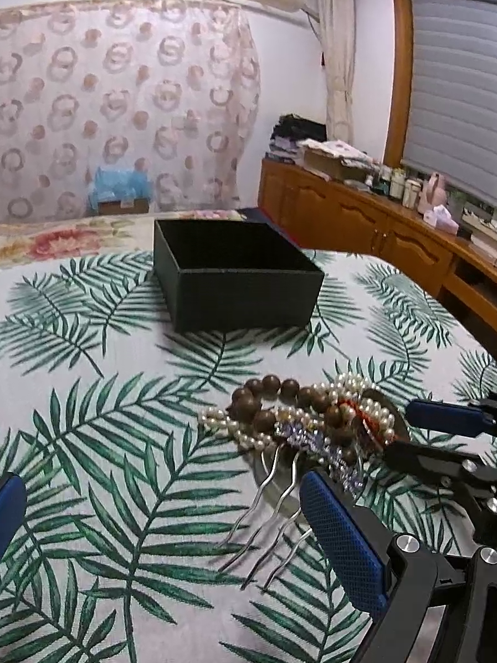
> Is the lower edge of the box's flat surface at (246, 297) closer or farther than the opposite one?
farther
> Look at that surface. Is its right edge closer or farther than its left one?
farther
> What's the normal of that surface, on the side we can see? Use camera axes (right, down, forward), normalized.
[0.35, 0.62, -0.70]
